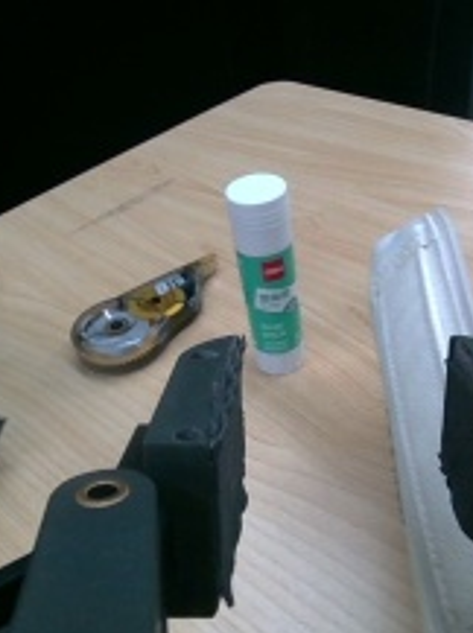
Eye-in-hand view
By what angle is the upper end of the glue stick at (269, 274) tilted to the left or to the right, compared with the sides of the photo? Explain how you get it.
Ends: upper (256, 173); lower (280, 373)
Result: Left by 7°.
